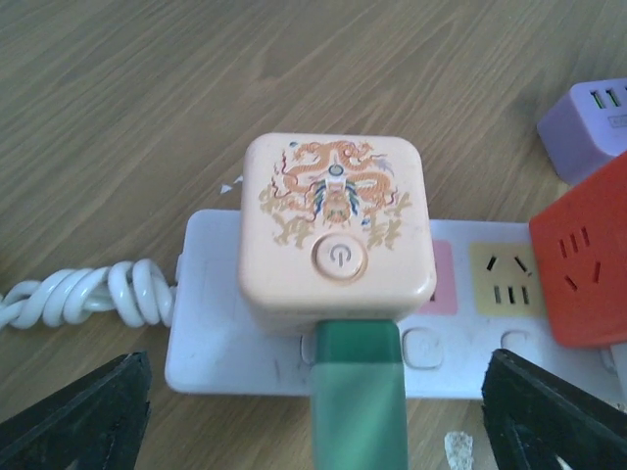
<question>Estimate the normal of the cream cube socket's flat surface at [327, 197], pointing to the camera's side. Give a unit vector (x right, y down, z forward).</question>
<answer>x=0.06, y=-0.38, z=-0.92</answer>
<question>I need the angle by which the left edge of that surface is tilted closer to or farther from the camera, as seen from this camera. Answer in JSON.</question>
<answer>{"direction": "closer", "degrees": 6}</answer>
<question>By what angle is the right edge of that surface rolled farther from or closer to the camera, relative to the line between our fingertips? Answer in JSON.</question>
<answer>{"direction": "farther", "degrees": 4}</answer>
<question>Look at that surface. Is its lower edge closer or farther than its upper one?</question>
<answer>closer</answer>
